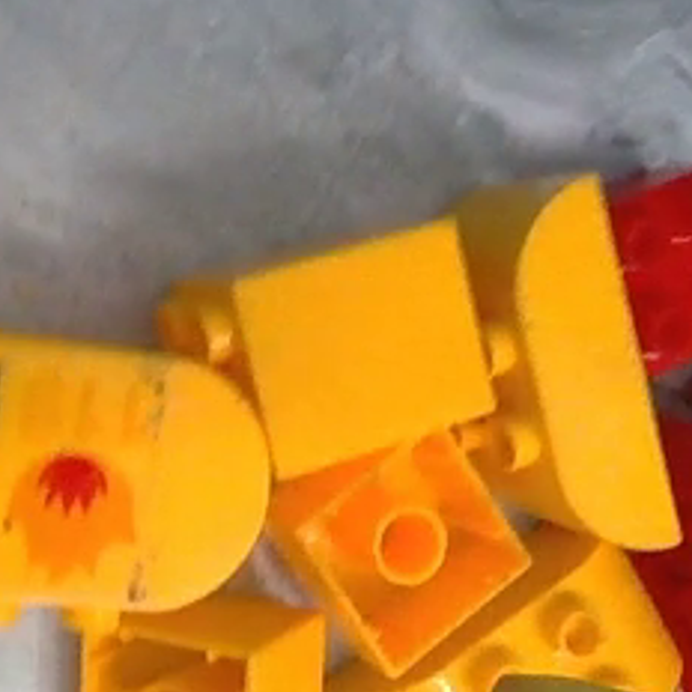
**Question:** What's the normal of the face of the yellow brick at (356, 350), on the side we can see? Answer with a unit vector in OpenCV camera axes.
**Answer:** x=0.45, y=0.06, z=-0.89

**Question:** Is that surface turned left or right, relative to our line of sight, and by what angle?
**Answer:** Right by 27°

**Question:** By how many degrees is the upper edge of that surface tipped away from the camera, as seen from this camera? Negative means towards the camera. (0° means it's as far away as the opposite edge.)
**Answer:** -4

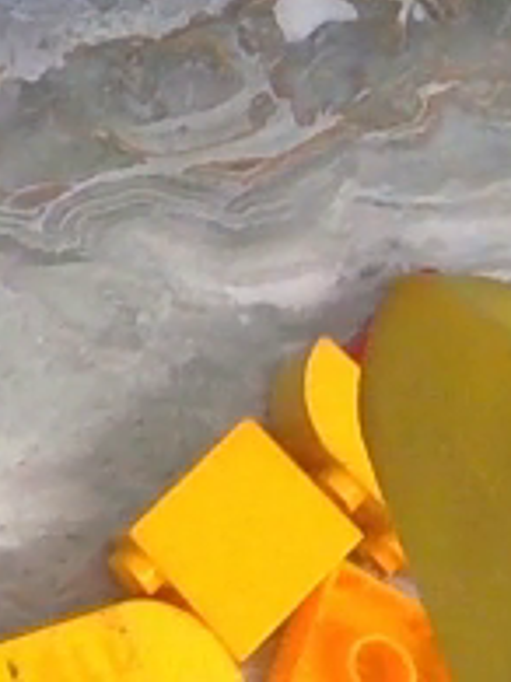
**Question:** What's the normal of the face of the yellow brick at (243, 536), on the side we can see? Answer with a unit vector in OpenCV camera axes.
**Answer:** x=0.25, y=-0.18, z=-0.95

